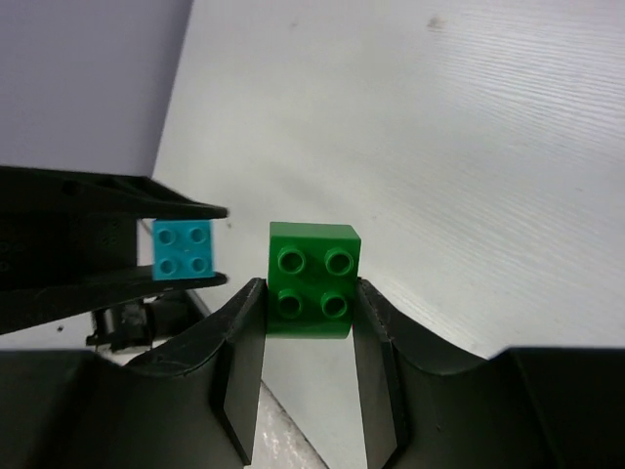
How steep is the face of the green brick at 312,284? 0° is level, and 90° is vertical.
48°
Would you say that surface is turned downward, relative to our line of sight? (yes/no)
Yes
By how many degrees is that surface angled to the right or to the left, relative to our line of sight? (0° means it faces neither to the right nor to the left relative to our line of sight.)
2° right
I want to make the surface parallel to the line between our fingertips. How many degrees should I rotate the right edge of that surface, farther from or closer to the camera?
Turn it 3° closer to the camera
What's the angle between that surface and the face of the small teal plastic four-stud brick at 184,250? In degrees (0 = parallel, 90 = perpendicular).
10°
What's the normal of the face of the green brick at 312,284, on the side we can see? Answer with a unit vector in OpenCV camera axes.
x=0.04, y=0.12, z=-0.99
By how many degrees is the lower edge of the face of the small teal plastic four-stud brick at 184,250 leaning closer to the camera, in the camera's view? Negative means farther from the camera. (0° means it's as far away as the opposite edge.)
-13
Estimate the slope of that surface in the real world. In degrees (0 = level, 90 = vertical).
57°
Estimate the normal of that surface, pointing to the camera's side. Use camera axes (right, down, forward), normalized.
x=0.20, y=0.18, z=-0.96
